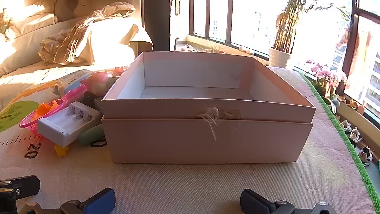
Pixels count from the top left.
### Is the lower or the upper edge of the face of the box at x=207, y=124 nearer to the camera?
the upper edge

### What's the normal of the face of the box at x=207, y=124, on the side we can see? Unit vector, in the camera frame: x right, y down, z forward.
[0.03, 0.41, -0.91]

